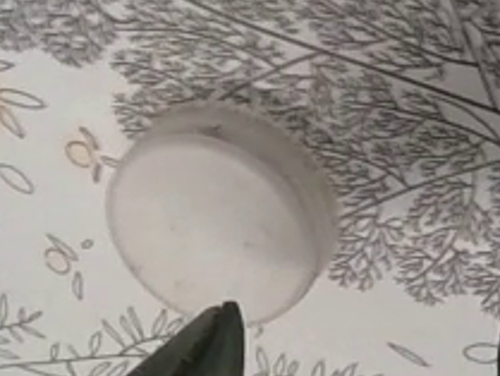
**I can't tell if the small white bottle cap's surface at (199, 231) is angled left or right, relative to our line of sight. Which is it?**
Left

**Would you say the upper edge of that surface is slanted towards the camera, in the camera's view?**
Yes

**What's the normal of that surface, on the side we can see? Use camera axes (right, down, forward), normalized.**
[-0.37, 0.49, -0.79]

